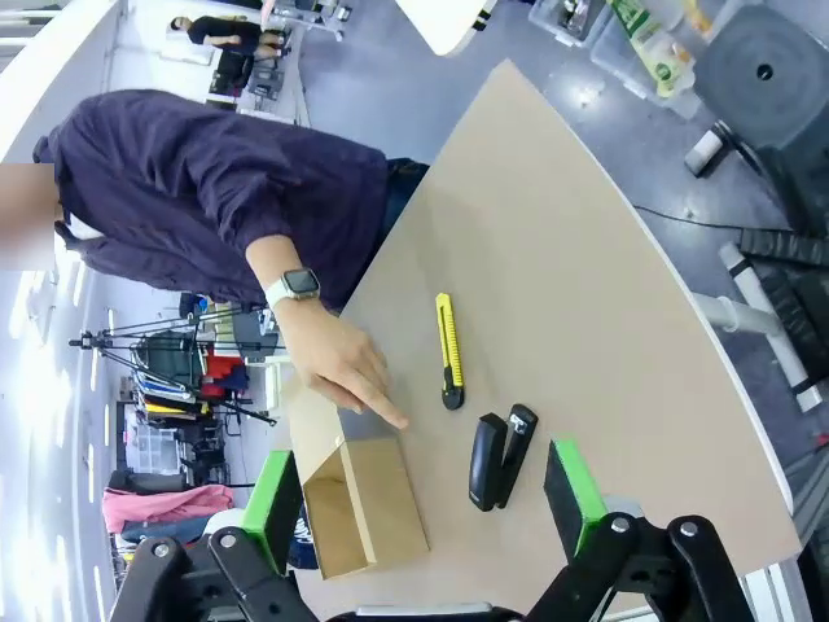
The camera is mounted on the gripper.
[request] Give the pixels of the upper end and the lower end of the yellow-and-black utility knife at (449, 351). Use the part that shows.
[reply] (443, 293) and (455, 409)
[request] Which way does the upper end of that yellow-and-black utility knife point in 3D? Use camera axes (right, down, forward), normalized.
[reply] (-0.08, -0.96, 0.26)
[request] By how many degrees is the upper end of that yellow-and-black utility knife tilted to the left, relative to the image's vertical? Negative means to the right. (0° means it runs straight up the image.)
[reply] 6
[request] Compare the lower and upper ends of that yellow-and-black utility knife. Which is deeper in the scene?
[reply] Upper
